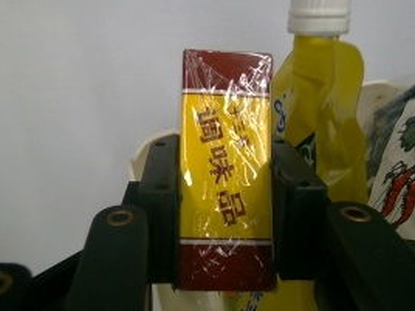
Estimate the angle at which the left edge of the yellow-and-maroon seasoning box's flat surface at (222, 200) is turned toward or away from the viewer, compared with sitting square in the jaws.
0 degrees
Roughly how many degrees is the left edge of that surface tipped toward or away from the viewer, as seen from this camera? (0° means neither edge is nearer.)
6 degrees toward
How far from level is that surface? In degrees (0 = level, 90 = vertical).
6 degrees
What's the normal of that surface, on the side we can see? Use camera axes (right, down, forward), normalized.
[0.06, -0.11, -0.99]
